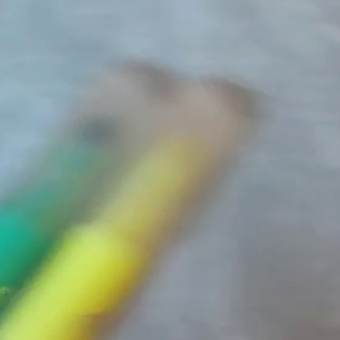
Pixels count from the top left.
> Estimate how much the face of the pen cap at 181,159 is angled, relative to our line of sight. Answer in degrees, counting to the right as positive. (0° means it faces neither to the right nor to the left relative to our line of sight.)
3
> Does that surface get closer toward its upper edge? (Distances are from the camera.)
no
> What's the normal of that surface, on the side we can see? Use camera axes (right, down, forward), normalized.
x=0.04, y=-0.28, z=-0.96
